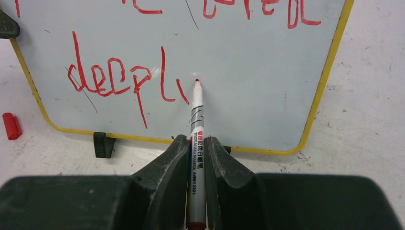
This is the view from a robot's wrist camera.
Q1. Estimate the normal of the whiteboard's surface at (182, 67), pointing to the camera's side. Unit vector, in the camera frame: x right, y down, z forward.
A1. (-0.15, 0.49, -0.86)

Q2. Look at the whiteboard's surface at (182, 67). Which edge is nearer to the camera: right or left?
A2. Right.

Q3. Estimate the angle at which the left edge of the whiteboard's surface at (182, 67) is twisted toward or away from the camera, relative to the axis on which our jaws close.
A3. 9 degrees away.

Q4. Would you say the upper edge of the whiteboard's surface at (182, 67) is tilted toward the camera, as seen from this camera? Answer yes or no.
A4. Yes.

